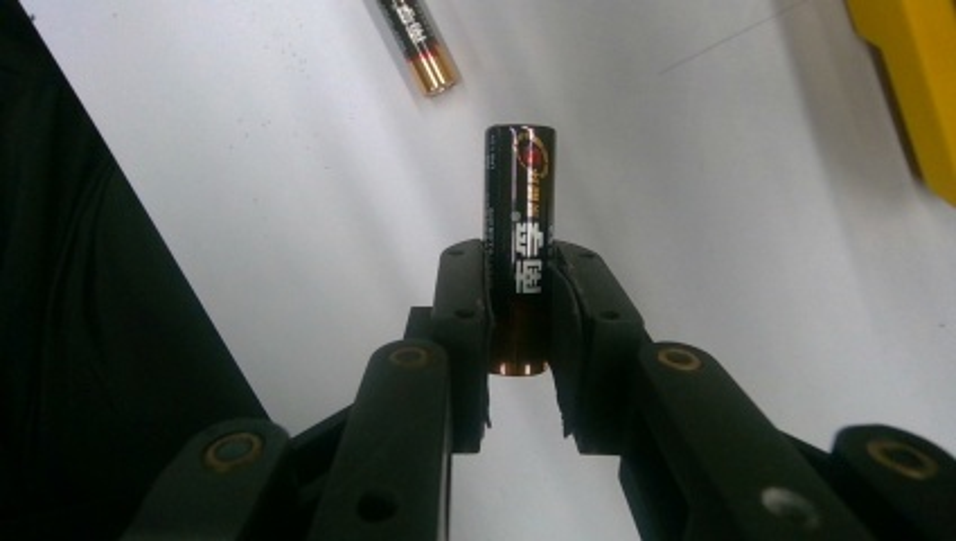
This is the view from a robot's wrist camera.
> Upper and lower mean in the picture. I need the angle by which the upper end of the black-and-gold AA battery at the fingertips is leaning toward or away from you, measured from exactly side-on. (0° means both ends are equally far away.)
5 degrees toward me.
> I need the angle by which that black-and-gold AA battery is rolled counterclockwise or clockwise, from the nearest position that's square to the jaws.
3 degrees counterclockwise.
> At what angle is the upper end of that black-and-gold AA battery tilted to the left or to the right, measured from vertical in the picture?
2 degrees to the left.
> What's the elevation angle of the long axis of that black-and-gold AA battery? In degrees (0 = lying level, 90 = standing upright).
2 degrees.
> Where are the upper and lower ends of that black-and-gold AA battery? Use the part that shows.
column 515, row 124 and column 523, row 375
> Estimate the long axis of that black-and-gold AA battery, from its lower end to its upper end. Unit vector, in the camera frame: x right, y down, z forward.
[-0.04, -0.99, -0.13]
